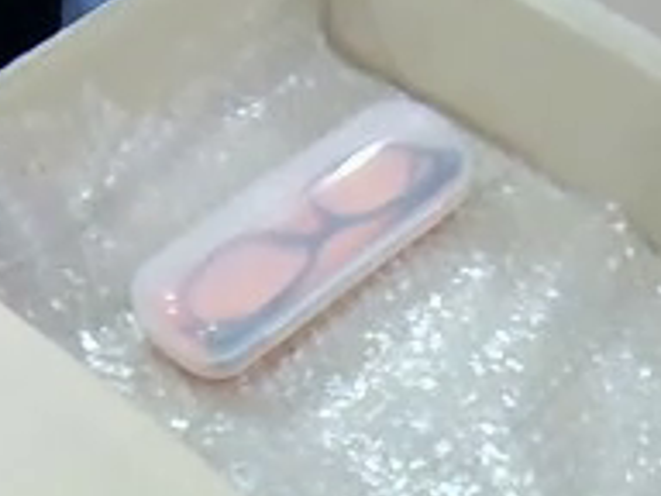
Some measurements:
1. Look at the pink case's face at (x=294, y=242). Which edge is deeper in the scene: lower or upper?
The upper edge.
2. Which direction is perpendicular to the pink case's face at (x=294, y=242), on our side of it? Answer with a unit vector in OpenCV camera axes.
x=0.01, y=-0.64, z=-0.77
